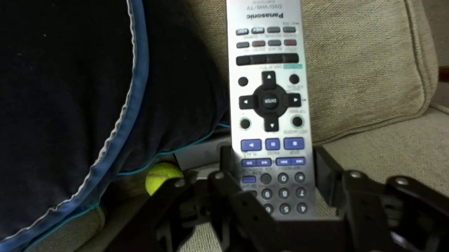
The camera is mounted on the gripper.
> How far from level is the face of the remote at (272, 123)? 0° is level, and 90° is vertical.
22 deg.
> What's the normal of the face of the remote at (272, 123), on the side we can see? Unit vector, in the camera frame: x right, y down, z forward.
[-0.06, -0.12, -0.99]
